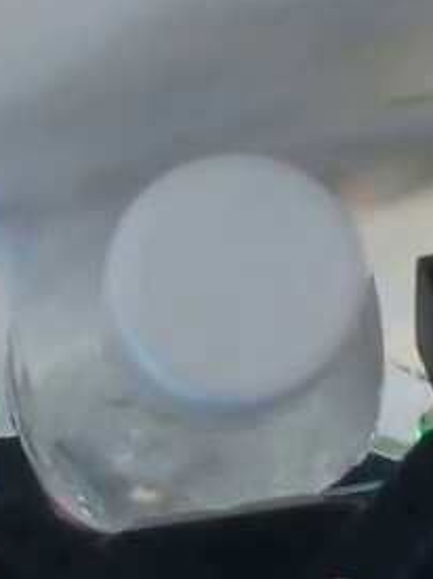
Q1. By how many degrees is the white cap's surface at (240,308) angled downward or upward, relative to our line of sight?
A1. 10° up.

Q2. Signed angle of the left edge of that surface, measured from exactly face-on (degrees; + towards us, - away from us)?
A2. 4

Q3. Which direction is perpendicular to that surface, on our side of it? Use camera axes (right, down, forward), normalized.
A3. x=0.05, y=-0.19, z=-0.98

